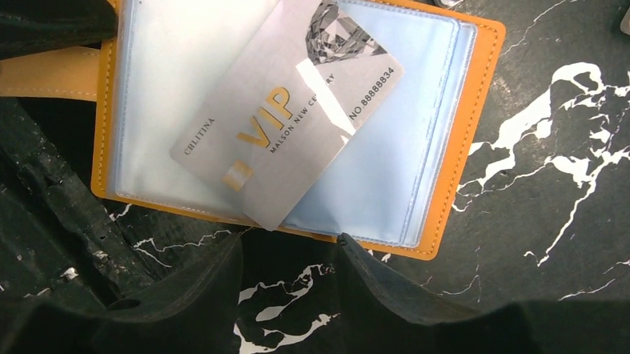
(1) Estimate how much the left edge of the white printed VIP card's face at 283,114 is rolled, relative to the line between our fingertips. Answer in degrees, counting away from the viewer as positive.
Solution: 1
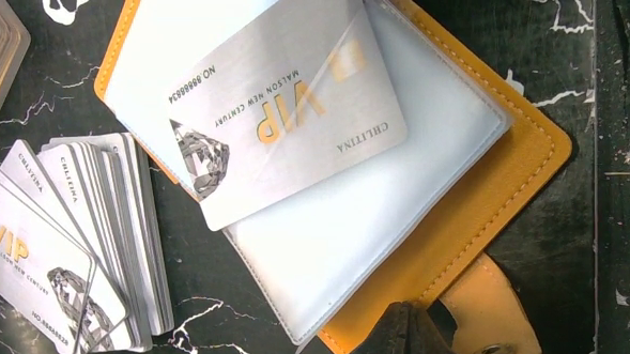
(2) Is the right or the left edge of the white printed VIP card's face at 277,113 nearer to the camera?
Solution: Right.
